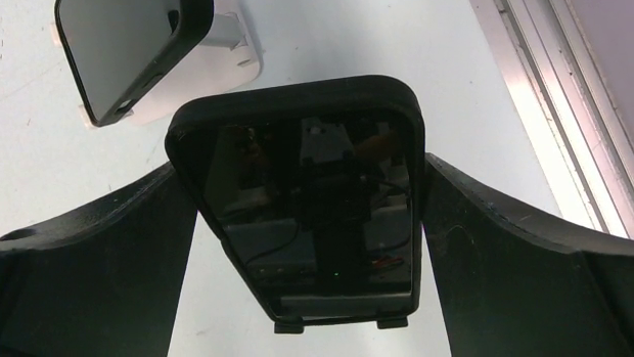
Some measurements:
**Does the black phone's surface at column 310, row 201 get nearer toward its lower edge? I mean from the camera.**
No

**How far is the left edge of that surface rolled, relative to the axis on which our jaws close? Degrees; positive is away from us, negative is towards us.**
1

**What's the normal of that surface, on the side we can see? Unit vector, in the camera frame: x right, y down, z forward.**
x=0.00, y=0.77, z=-0.64

